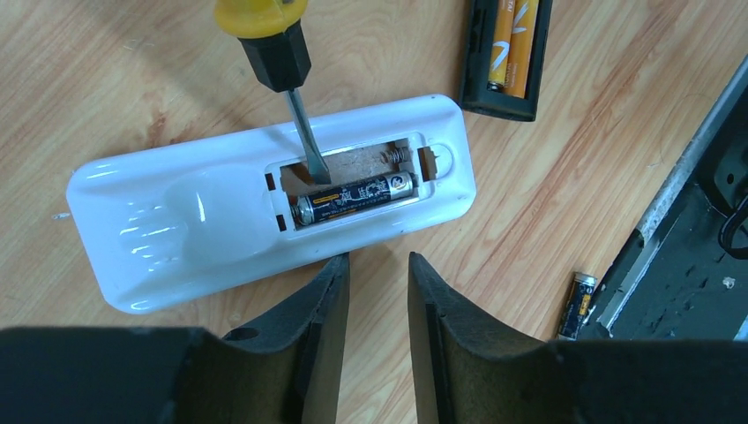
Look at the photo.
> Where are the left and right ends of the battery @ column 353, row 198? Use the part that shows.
column 292, row 216 and column 414, row 180
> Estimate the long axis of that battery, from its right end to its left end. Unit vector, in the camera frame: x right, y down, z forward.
x=-0.92, y=0.29, z=-0.26
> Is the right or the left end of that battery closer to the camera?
the left end
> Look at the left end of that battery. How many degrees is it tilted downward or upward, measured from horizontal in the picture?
downward by 17 degrees
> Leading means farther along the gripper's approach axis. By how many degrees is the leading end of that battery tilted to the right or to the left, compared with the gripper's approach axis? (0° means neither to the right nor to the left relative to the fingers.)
to the right by 66 degrees
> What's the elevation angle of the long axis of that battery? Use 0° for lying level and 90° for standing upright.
1 degree
